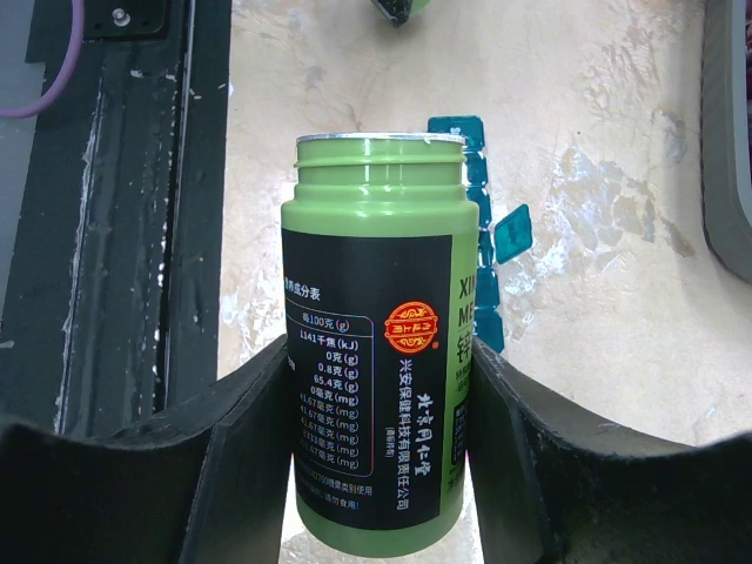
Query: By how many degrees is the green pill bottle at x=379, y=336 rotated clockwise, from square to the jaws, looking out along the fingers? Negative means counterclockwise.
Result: 1
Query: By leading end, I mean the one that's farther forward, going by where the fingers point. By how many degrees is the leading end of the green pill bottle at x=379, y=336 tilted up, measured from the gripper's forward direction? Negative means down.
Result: 52
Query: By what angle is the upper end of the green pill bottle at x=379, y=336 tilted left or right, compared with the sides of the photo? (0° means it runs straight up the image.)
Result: 0 degrees.
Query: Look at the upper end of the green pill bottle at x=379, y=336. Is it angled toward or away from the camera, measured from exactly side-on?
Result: Toward the camera.
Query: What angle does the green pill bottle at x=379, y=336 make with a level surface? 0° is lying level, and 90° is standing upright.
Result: 27 degrees.
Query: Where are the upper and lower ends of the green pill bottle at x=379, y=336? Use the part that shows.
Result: x=380, y=133 and x=378, y=557
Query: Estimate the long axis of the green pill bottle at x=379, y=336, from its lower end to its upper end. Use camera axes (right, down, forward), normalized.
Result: (0.00, -0.98, -0.19)
